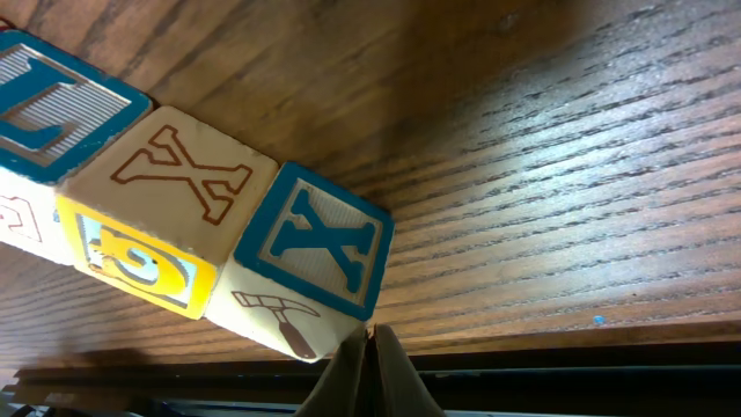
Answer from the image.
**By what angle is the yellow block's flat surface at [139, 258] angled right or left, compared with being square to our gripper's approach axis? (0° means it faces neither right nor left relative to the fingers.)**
11° left.

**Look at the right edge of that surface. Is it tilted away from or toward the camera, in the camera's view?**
Toward the camera.

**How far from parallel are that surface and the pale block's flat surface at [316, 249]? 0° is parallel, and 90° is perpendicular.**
78°.

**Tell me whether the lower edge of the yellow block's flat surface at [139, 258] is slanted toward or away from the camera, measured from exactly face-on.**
Away from the camera.

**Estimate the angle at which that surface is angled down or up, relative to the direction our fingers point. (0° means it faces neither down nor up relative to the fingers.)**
16° down.

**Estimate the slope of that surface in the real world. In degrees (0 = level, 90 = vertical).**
4°.

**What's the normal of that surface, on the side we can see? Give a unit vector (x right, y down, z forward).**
(-0.18, 0.64, -0.74)

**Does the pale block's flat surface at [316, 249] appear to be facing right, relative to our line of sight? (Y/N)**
Y

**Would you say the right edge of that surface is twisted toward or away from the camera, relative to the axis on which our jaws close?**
Away from the camera.

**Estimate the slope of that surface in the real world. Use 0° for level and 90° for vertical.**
82°.

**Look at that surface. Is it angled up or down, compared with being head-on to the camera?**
Up.

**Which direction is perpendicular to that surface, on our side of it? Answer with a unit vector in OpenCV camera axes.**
(0.43, -0.45, -0.78)

